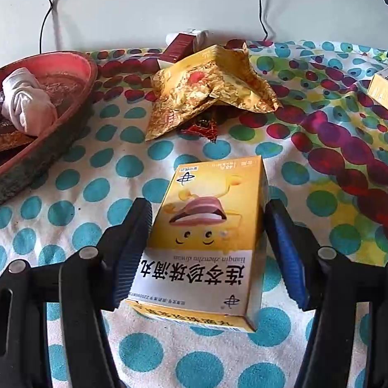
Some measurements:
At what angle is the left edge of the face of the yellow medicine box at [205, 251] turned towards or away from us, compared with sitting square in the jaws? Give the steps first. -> Normal (right, down, forward): (-0.31, -0.62, -0.72)
Line between the fingertips: (1.00, 0.01, -0.04)
Result: away from us by 16°
